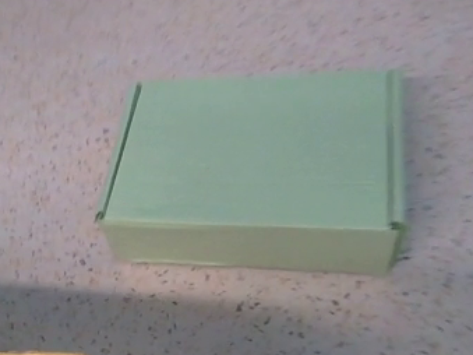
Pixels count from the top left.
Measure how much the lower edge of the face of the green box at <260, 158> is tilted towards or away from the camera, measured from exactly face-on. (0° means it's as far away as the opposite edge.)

39 degrees towards

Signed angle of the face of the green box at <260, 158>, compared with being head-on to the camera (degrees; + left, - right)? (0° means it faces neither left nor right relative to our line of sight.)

6

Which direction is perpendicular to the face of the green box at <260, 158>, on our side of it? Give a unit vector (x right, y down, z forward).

x=-0.11, y=-0.61, z=-0.79

